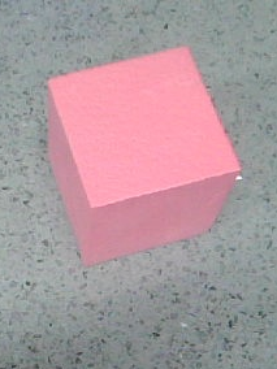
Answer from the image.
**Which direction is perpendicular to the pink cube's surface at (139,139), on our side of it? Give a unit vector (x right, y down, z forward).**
[0.11, -0.48, -0.87]

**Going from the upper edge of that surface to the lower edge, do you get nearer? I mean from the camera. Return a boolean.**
True

